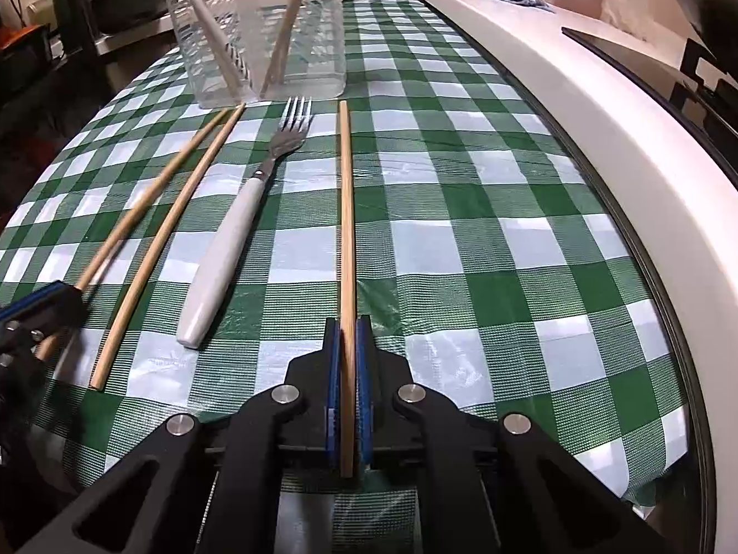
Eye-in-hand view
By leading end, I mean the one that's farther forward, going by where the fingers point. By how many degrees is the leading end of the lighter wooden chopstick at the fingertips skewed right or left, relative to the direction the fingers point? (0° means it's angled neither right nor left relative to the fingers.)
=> 0 degrees.
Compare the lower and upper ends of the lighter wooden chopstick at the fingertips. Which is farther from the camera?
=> The upper end.
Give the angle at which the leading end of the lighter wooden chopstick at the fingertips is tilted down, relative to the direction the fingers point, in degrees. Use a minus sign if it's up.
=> -33
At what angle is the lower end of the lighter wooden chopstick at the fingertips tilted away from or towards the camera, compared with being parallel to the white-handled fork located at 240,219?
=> 0 degrees.
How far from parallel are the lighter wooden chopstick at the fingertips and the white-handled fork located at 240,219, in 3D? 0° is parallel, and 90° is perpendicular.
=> 9 degrees.
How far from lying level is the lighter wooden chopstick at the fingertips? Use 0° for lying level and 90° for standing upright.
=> 2 degrees.
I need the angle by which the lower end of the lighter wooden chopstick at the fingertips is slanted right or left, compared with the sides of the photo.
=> 1 degree right.
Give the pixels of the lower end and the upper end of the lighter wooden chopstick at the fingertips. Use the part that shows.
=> 349,477 and 346,100
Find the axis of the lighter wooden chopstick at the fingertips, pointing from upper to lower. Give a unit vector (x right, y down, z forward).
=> x=0.05, y=0.80, z=-0.59
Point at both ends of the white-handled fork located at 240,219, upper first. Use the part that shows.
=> 310,98 and 182,344
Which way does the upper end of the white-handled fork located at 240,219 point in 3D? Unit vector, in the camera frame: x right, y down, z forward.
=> x=0.11, y=-0.78, z=0.61
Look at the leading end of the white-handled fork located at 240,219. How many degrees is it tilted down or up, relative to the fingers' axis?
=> 32 degrees up.
